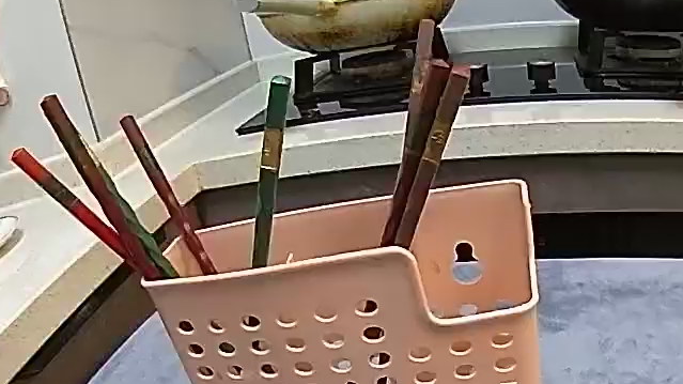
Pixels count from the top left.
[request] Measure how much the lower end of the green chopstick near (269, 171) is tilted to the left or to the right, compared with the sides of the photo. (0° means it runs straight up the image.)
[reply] 6 degrees to the left
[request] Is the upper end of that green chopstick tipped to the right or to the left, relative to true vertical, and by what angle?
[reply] 19 degrees to the right
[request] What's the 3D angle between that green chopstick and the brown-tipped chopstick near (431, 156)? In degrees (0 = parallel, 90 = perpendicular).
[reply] 5 degrees
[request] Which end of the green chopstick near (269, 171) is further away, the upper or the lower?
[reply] The lower end
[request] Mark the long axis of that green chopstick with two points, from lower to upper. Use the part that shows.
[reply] (259, 268) and (281, 76)
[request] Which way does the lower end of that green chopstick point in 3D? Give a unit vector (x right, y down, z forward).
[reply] [-0.15, 0.84, 0.52]
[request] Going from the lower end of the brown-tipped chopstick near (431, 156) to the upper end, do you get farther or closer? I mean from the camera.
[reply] Closer
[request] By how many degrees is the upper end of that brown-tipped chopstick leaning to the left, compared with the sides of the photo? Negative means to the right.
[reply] -19
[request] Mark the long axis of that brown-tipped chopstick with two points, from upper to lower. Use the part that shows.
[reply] (463, 66) and (401, 247)
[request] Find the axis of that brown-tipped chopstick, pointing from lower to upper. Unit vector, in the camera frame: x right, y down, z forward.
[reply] [0.21, -0.86, -0.46]
